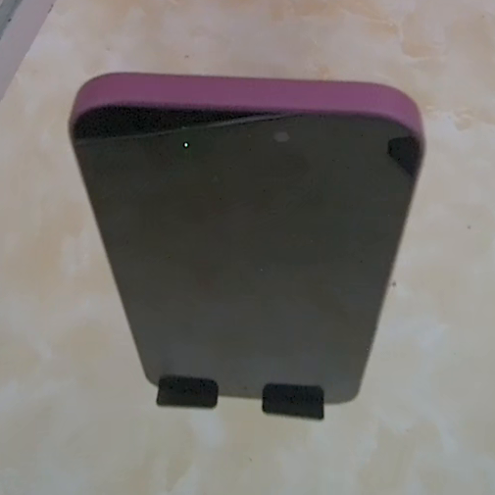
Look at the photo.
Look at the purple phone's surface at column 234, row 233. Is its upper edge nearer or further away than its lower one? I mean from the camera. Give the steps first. Normal (right, down, forward): [-0.07, 0.87, -0.49]
Result: nearer
